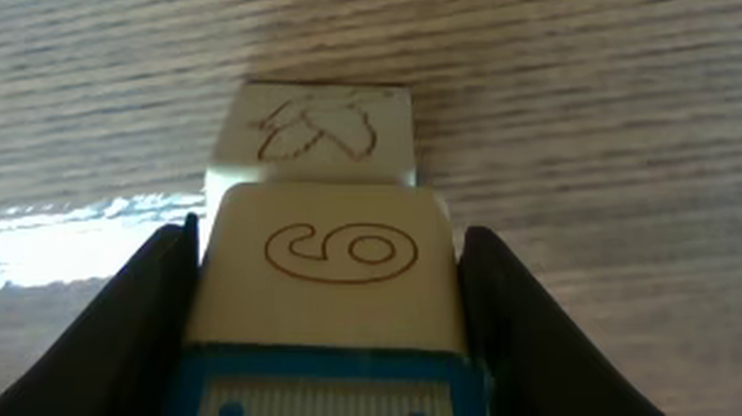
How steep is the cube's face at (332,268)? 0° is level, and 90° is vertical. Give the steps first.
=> Normal (right, down, forward): x=0.05, y=-0.78, z=-0.62
Up: x=-0.03, y=0.56, z=-0.83
Result: 86°
